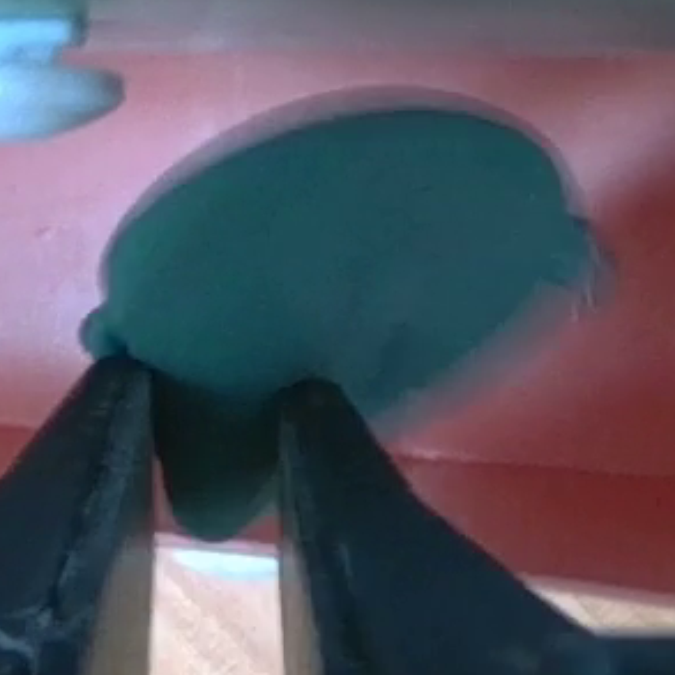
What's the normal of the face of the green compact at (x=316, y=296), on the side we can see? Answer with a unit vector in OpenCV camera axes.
(0.24, 0.25, -0.94)
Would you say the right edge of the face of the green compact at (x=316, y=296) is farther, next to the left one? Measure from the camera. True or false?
true
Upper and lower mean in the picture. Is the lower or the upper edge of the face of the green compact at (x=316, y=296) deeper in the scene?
the lower edge
